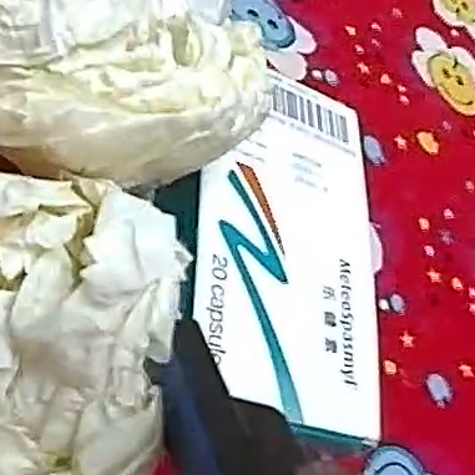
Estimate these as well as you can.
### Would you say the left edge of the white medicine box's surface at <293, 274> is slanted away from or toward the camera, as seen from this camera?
toward

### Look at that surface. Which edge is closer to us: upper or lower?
lower

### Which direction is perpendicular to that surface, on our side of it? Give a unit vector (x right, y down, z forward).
(0.58, -0.41, -0.70)

